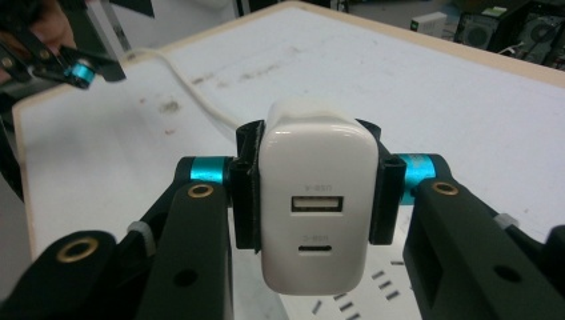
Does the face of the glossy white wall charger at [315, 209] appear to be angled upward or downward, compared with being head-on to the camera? Down
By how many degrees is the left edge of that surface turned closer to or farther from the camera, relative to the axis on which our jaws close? Farther by 2°
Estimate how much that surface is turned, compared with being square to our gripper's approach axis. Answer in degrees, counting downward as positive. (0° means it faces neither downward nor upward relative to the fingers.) 1
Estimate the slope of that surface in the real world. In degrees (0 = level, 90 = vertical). 64°
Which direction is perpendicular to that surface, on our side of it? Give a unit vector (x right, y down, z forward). [-0.02, 0.32, -0.95]
